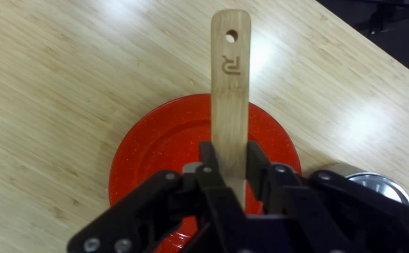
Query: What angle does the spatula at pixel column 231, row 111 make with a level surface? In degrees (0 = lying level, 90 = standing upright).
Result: 0°
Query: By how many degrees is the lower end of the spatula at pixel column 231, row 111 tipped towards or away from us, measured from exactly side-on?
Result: 8° away
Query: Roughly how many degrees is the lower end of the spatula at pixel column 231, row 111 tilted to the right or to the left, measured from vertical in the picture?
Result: 1° right
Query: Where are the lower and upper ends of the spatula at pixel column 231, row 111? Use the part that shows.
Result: column 233, row 209 and column 229, row 9
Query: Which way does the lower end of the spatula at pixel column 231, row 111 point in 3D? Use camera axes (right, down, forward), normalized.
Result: [0.04, 0.98, 0.17]
